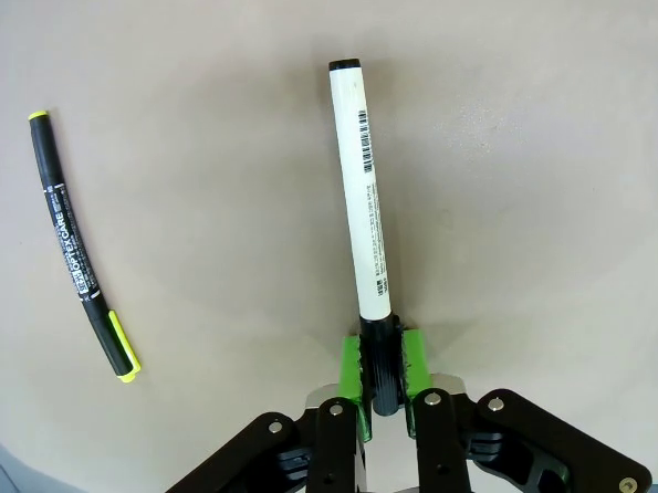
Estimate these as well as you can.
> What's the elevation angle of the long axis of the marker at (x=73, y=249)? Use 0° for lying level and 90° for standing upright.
0 deg.
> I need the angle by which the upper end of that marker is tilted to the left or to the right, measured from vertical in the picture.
20 deg left.
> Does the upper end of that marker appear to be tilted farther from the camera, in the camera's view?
No.
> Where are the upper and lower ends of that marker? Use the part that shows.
(x=35, y=112) and (x=132, y=380)
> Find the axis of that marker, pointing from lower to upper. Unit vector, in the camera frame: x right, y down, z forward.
[-0.22, -0.92, -0.33]
